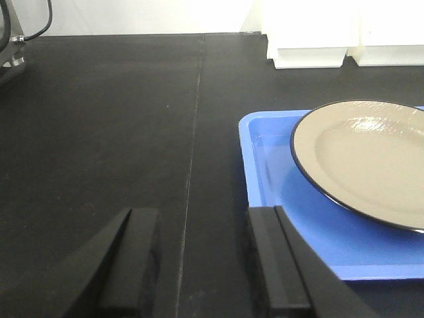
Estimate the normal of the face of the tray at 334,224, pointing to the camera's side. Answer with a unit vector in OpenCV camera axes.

x=-0.02, y=-0.76, z=-0.65

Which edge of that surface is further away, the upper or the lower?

The upper edge.

